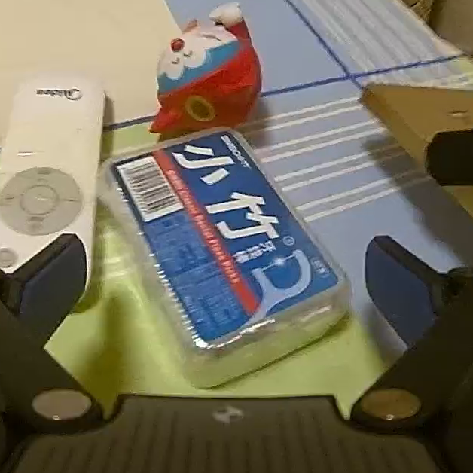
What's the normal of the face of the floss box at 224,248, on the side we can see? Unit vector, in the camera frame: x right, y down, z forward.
[0.09, -0.53, -0.84]

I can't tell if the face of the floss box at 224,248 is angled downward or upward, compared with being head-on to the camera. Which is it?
up

